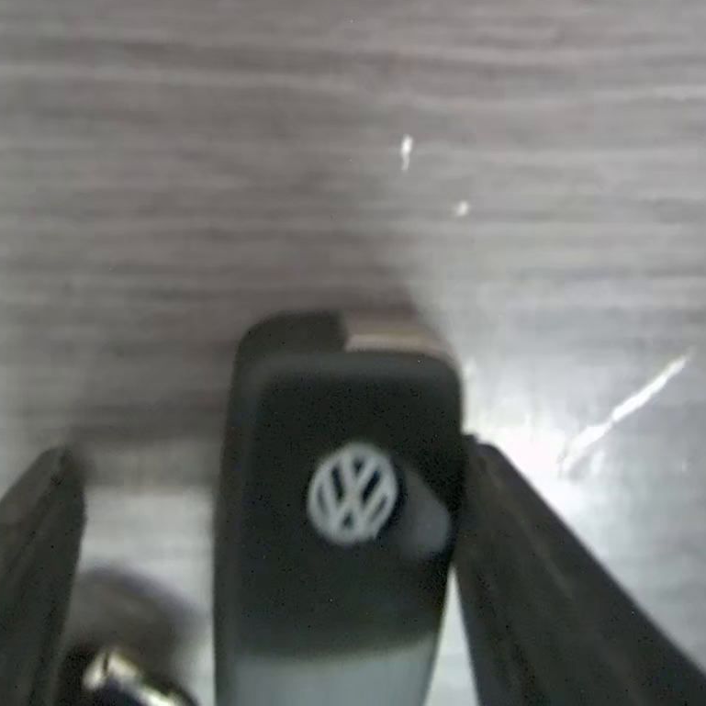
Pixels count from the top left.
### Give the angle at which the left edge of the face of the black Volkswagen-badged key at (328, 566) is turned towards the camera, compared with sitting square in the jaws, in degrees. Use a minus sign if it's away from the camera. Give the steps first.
Normal (right, down, forward): x=0.13, y=0.41, z=-0.90
Line between the fingertips: x=0.99, y=-0.03, z=0.15
Result: -1

